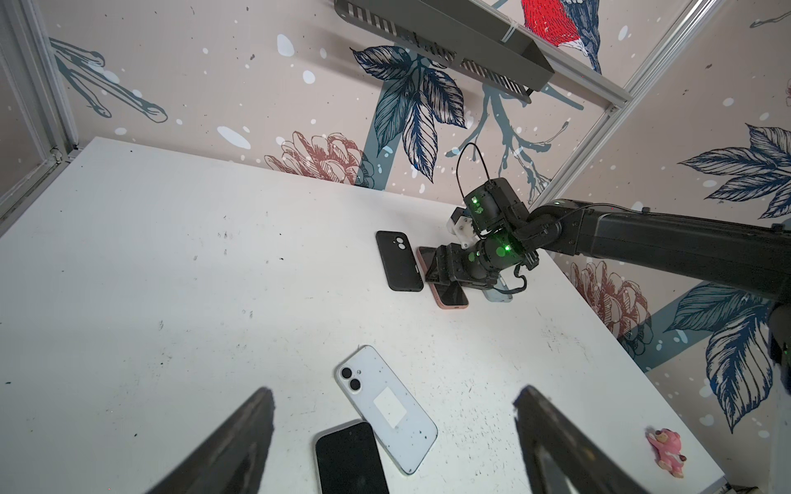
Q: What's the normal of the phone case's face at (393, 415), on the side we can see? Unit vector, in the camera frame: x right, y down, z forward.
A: (0.34, -0.72, -0.61)
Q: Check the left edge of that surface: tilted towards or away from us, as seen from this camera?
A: Towards
